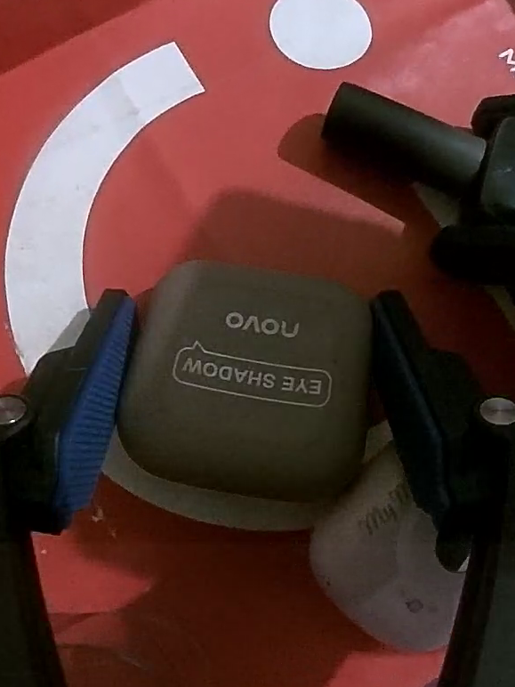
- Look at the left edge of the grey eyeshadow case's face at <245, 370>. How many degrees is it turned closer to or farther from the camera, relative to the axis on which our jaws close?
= 2° closer to the camera
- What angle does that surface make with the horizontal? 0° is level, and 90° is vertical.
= 13°
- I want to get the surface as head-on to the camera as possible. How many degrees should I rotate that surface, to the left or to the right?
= Turn it 3° to the left
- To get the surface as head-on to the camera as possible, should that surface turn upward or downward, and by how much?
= Turn it 18° downward
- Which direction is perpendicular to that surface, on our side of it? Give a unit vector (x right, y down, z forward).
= x=0.06, y=-0.36, z=-0.93
